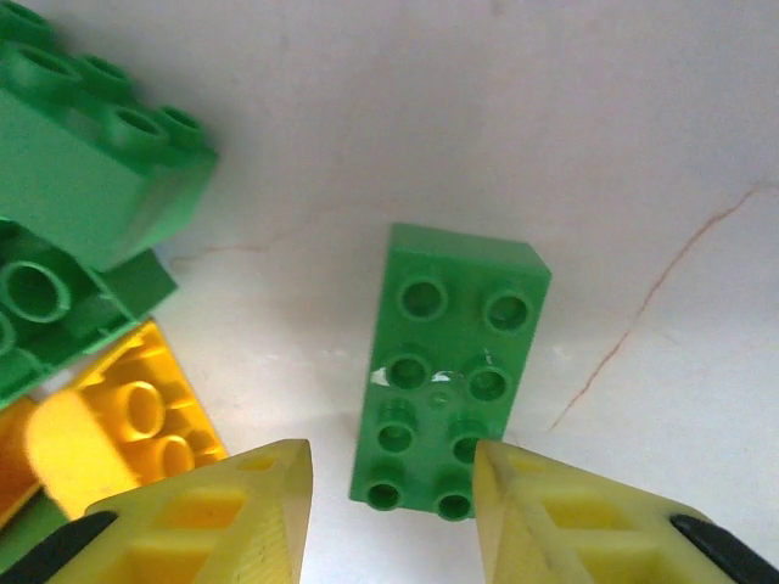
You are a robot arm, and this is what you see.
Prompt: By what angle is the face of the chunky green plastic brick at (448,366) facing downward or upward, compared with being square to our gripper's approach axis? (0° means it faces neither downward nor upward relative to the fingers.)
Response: Upward by 7 degrees

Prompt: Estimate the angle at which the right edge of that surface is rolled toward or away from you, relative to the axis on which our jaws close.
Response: Toward me by 3 degrees

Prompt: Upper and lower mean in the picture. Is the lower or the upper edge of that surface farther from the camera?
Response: The lower edge

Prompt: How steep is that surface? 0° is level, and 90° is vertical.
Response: 2 degrees

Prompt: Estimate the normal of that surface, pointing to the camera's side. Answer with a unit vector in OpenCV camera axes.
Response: (-0.05, 0.34, -0.94)

